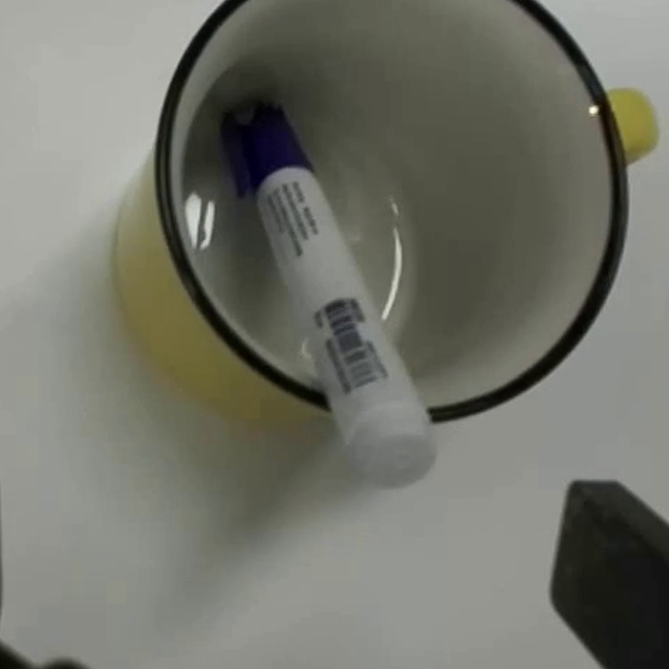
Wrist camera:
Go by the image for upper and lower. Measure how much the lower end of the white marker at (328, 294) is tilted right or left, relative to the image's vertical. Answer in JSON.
{"direction": "right", "degrees": 22}
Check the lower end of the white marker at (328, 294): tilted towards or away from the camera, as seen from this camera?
Towards.
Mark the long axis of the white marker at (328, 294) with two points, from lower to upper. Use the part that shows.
(406, 484) and (250, 103)
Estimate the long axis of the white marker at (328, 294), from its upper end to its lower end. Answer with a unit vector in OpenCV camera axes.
[0.23, 0.59, -0.77]
